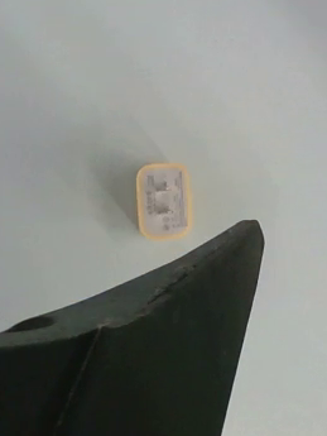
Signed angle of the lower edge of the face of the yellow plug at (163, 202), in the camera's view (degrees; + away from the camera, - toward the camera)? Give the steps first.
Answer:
Normal (right, down, forward): x=0.18, y=-0.03, z=-0.98
Result: -3
